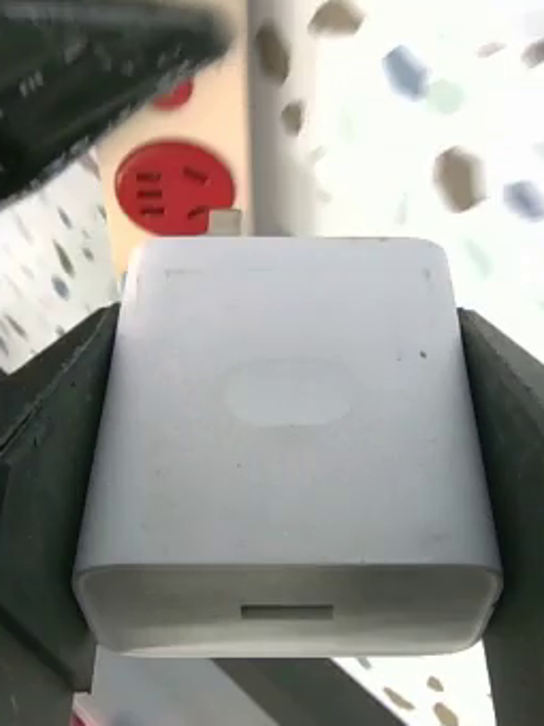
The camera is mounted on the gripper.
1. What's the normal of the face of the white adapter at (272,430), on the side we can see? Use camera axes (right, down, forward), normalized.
(0.00, -0.54, -0.84)
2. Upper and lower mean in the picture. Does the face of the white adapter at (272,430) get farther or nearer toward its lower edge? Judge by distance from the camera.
nearer
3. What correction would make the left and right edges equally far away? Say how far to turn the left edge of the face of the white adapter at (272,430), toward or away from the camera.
0 degrees
